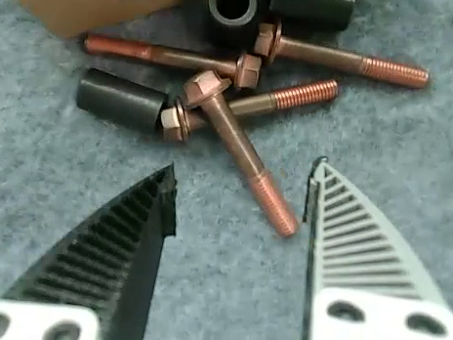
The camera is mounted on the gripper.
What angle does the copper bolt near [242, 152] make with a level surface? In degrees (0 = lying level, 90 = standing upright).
17 degrees
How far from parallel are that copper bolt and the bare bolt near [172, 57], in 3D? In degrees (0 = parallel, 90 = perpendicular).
51 degrees
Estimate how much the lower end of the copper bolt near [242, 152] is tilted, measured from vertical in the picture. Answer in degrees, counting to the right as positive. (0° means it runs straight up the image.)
30
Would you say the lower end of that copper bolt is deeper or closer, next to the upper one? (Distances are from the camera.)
deeper
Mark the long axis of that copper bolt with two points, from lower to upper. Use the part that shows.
[291, 235] and [196, 74]
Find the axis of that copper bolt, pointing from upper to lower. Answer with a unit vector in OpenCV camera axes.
(0.49, 0.81, 0.32)
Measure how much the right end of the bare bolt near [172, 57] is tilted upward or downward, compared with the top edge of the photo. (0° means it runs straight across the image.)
11 degrees downward
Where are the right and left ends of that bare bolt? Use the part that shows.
[259, 74] and [83, 40]
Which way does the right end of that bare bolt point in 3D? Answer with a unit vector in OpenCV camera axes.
(0.98, 0.21, -0.05)
